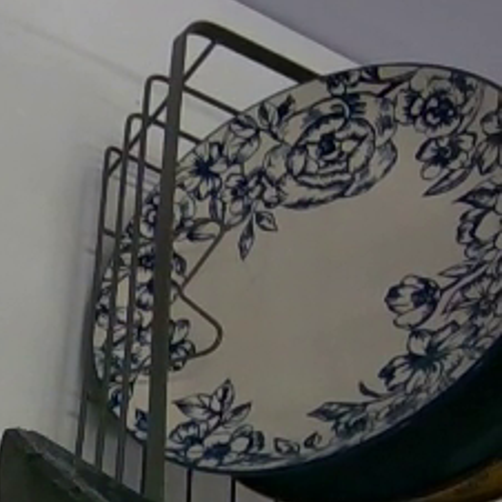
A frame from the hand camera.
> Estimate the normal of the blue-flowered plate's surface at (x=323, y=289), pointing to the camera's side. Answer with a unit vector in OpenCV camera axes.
x=-0.54, y=-0.49, z=-0.69
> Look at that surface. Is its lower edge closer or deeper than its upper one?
closer
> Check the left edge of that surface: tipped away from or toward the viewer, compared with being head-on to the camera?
away
